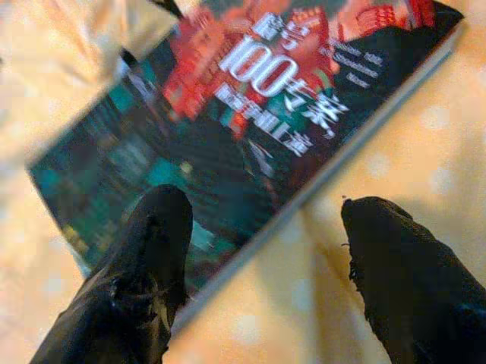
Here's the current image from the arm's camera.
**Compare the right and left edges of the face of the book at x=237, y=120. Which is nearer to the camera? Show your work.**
Normal (right, down, forward): (-0.37, -0.32, -0.87)
Result: Right.

